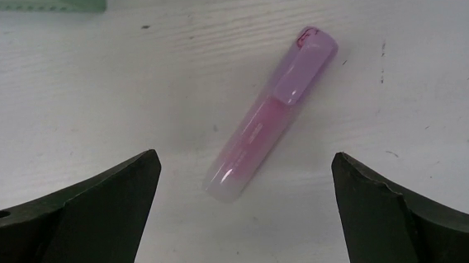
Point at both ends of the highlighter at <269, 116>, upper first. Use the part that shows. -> <323, 30> and <217, 199>
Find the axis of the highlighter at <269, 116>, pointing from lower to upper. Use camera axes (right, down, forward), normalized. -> [0.48, -0.81, -0.35]
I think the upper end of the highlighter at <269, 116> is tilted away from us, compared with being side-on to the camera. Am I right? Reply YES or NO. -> NO
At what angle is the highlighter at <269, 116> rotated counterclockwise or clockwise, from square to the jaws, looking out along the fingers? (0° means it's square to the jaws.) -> CW by 34 degrees
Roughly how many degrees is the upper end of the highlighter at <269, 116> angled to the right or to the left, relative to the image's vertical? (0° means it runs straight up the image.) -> right by 32 degrees
